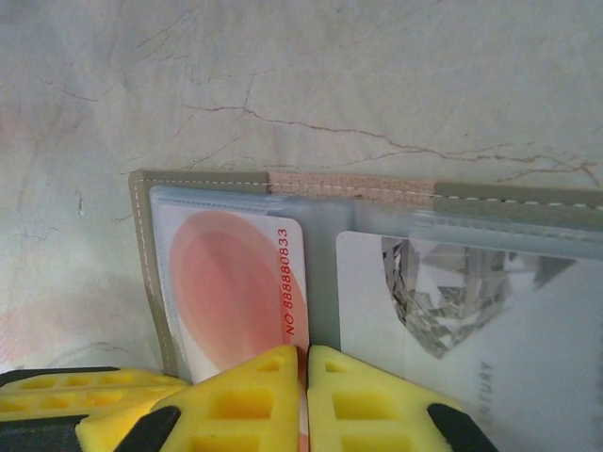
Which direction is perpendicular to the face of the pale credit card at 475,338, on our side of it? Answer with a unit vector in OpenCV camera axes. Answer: [-0.57, 0.22, -0.79]
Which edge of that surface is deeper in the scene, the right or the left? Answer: The left edge.
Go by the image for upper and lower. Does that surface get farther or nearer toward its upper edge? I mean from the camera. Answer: Nearer.
